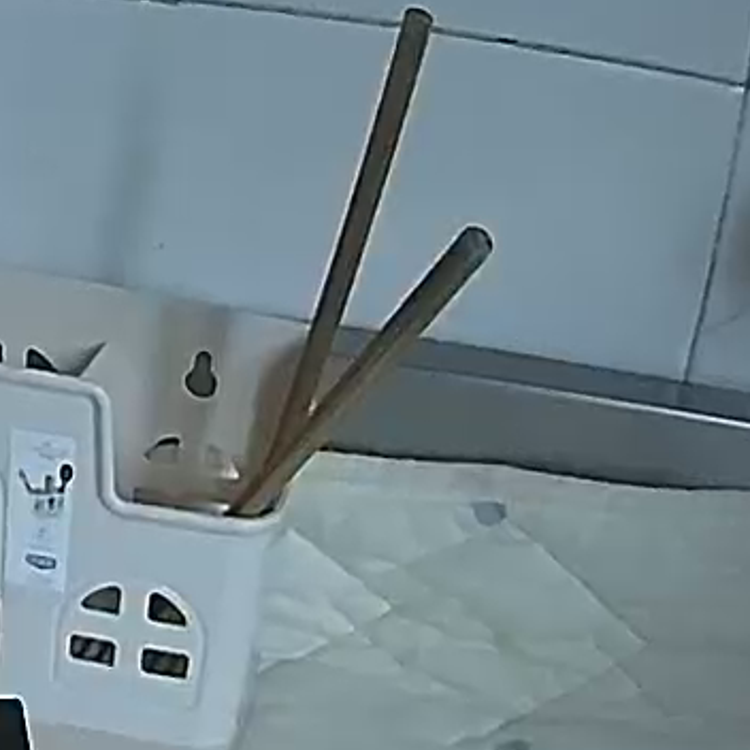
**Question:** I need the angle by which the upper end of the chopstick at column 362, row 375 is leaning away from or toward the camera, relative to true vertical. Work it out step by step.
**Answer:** Ends: upper column 486, row 232; lower column 235, row 516
Axis, lower to upper (right, down, forward): [0.51, -0.56, -0.66]
Up: [0.15, -0.89, -0.43]
Result: 21 deg toward the camera

